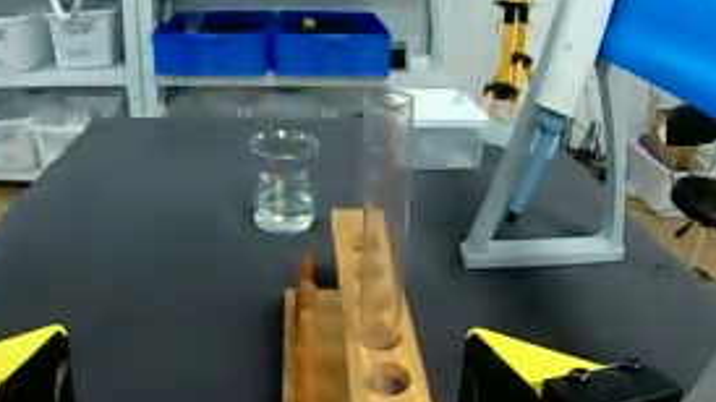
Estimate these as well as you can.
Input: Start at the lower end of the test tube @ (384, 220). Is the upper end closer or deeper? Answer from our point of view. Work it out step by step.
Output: Ends: upper (388, 92); lower (376, 347)
Axis, lower to upper (right, down, forward): [0.01, -0.88, -0.47]
Result: Closer
